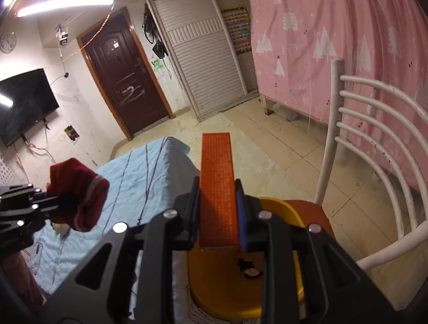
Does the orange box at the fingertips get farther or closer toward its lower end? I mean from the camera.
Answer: Closer.
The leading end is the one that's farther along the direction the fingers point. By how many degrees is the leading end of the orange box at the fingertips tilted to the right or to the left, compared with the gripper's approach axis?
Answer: Left by 2 deg.
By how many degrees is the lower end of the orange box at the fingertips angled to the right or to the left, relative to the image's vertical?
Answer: Right by 2 deg.
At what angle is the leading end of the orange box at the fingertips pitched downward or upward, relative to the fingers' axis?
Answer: Up by 36 deg.
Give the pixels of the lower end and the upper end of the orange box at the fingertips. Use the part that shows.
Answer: 219,247 and 215,132
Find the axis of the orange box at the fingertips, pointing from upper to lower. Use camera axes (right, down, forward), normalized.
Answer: x=0.02, y=0.83, z=-0.55
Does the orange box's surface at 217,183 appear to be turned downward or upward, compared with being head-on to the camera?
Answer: Up.
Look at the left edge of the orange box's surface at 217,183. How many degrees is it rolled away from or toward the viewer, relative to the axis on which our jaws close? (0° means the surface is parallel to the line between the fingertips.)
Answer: Away by 1 deg.
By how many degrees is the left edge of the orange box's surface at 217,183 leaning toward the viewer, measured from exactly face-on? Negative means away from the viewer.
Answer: -1
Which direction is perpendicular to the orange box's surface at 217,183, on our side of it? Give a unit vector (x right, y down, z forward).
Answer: x=-0.03, y=-0.55, z=-0.83
